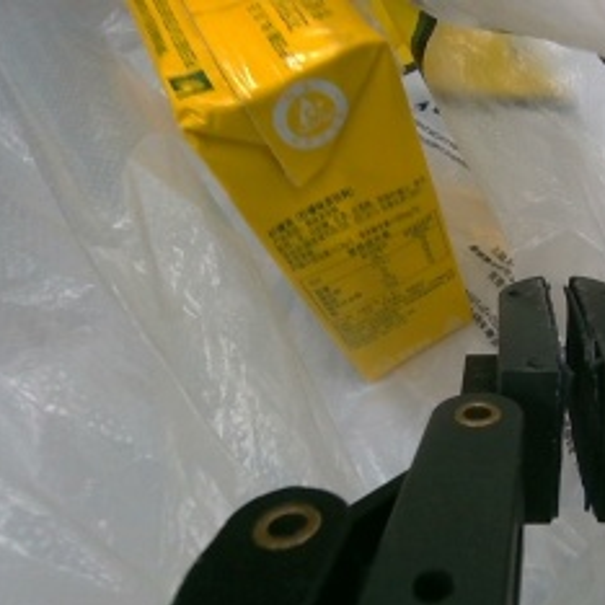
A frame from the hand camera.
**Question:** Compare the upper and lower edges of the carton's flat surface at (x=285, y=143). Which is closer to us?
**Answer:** upper

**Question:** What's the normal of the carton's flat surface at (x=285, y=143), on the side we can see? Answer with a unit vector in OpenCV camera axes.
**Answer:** [0.30, 0.68, -0.67]

